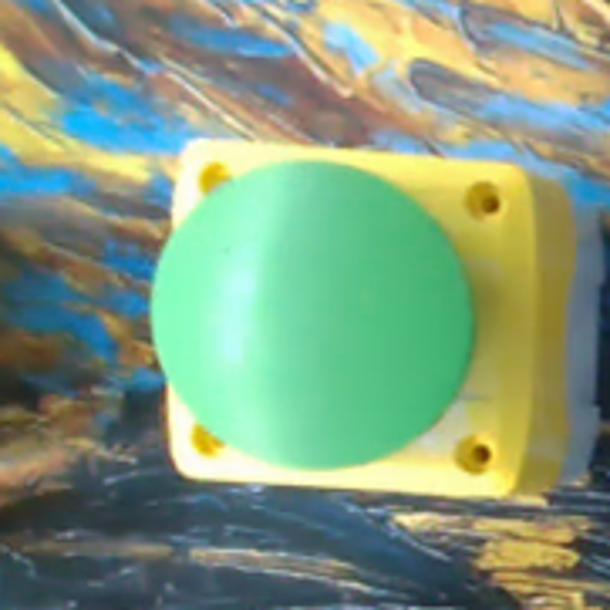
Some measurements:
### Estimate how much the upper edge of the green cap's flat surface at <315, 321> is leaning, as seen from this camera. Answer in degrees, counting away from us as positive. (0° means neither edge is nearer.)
3

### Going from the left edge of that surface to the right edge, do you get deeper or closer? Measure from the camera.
closer

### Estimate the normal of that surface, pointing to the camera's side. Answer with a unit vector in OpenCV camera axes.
x=-0.34, y=-0.05, z=-0.94

